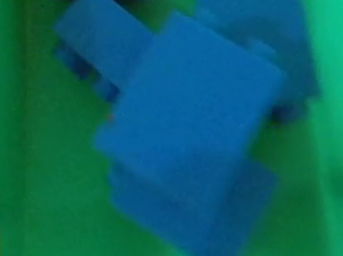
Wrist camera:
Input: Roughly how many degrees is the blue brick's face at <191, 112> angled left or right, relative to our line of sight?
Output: Left by 1 deg.
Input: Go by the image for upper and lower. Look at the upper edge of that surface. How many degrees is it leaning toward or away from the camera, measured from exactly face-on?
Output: Away by 4 deg.
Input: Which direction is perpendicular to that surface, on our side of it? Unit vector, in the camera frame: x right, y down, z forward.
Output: x=-0.05, y=-0.04, z=-1.00
